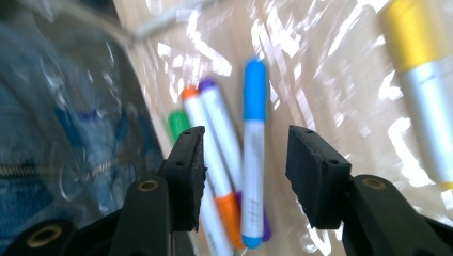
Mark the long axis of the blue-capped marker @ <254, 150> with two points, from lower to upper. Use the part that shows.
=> <251, 248> and <257, 59>
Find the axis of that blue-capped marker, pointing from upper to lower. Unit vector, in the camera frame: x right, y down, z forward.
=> [-0.03, 1.00, 0.03]
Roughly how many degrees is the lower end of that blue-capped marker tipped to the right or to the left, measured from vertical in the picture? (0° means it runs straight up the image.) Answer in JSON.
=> {"direction": "left", "degrees": 2}
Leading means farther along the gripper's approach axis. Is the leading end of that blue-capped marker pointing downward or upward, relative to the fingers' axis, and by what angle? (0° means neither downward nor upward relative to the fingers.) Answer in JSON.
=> {"direction": "up", "degrees": 74}
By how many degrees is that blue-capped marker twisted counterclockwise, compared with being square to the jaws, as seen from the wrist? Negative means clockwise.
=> -1
